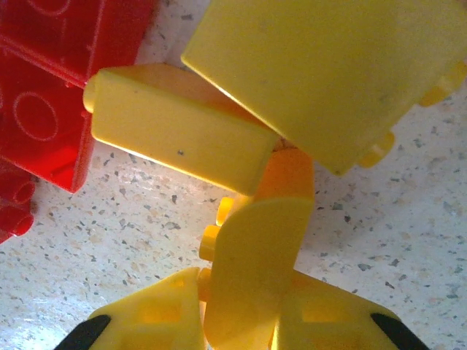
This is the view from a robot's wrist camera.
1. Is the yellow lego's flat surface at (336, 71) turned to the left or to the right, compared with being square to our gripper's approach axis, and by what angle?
10 degrees to the left.
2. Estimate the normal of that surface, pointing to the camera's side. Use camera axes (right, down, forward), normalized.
(-0.18, 0.39, -0.90)
